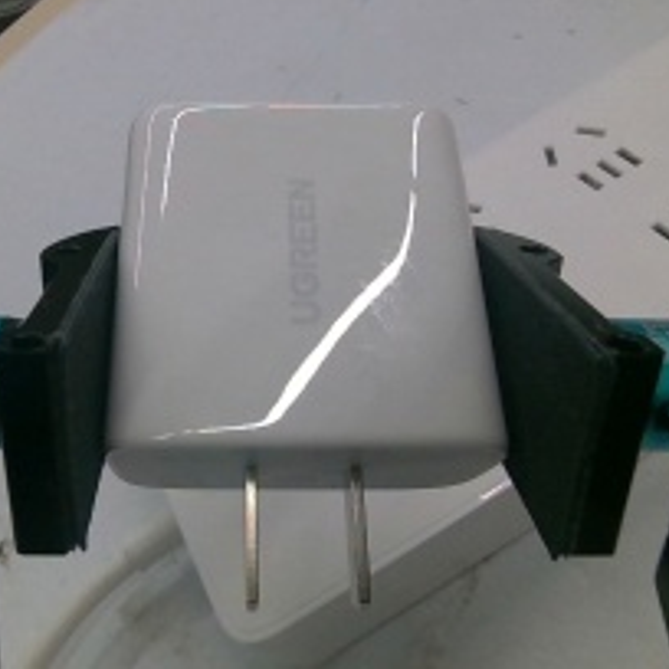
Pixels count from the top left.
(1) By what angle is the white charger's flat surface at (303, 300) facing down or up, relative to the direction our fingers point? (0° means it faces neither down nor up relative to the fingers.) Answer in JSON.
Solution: {"direction": "up", "degrees": 44}
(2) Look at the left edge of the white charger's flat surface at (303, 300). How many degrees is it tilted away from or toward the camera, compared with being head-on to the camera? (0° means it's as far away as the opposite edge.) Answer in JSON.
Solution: {"direction": "toward", "degrees": 6}
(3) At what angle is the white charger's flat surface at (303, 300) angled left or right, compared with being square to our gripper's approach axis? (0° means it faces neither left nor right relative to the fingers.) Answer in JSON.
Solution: {"direction": "none", "degrees": 0}
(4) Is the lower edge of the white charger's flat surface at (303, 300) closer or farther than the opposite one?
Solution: Closer
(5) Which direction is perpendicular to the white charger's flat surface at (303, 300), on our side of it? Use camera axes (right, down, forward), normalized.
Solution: x=0.13, y=-0.37, z=-0.92
